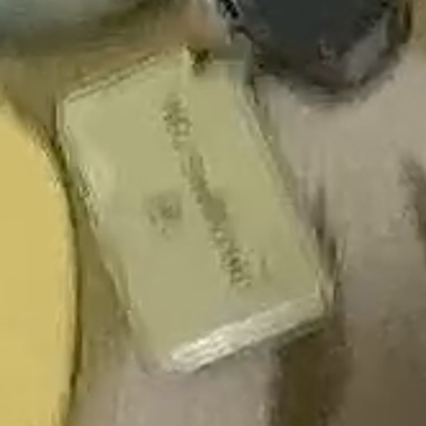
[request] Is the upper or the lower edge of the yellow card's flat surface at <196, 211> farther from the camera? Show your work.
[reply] Normal (right, down, forward): x=-0.11, y=-0.37, z=-0.92
Result: the upper edge
